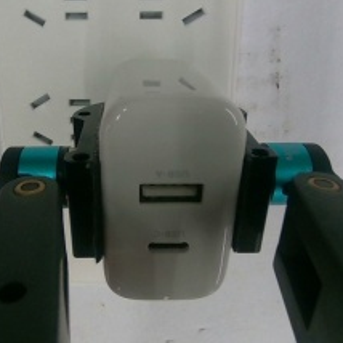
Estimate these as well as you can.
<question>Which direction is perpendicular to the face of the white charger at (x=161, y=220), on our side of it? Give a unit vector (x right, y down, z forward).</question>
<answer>(0.12, 0.44, -0.89)</answer>
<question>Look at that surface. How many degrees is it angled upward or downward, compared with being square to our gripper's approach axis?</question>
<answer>down by 5 deg</answer>
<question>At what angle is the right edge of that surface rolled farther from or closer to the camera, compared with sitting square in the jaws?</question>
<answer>0 deg</answer>
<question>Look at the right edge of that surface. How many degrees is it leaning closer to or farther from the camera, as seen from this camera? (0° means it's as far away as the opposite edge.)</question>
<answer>farther by 6 deg</answer>
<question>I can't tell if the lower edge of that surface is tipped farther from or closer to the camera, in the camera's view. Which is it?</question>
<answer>farther</answer>
